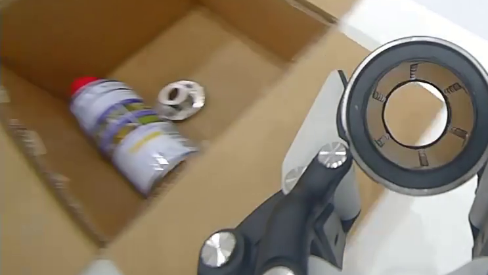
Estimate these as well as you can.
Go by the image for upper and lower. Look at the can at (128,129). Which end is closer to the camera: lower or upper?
lower

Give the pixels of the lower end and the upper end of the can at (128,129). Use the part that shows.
(172,175) and (81,77)

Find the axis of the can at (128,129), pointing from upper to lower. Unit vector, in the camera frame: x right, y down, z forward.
[0.63, 0.59, -0.50]

